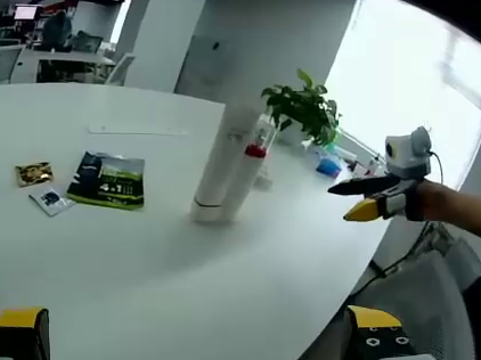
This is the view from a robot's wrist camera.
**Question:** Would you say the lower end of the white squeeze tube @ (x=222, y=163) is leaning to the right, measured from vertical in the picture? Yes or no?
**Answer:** no

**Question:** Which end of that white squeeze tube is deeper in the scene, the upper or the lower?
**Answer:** the lower end

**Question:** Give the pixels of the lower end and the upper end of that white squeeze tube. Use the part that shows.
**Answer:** (x=199, y=222) and (x=244, y=105)

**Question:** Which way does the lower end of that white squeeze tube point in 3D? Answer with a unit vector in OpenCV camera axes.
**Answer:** (-0.37, 0.85, 0.37)

